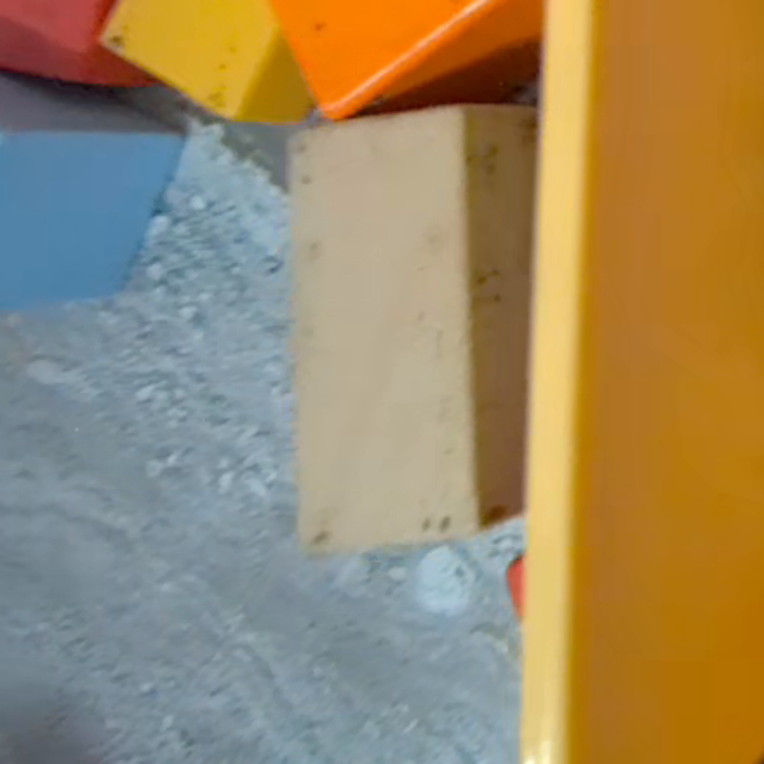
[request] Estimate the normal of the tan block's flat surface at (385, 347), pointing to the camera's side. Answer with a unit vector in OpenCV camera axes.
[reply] [-0.66, 0.12, -0.74]
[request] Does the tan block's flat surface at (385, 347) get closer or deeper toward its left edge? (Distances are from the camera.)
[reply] Deeper.
